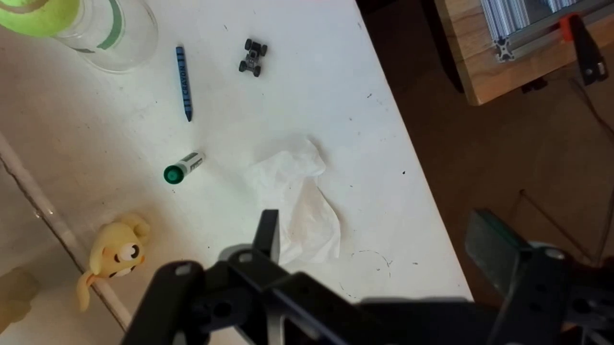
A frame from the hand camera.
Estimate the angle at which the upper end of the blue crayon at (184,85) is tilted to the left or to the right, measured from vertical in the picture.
8 degrees to the left
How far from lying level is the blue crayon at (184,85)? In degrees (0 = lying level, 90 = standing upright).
1 degree
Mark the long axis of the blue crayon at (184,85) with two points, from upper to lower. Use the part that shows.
(179,46) and (190,121)
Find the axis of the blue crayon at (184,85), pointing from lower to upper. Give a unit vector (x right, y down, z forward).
(-0.08, -0.98, -0.18)
